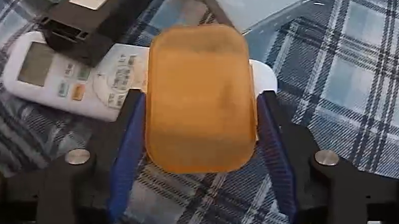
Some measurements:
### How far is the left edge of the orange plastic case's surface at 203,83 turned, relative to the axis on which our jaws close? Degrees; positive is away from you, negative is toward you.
1

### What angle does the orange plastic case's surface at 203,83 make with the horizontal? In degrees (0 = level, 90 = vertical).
7 degrees

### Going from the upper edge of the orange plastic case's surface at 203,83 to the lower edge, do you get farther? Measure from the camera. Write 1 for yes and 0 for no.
0

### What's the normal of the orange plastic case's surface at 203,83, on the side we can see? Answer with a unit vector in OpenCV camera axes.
[-0.01, -0.38, -0.93]

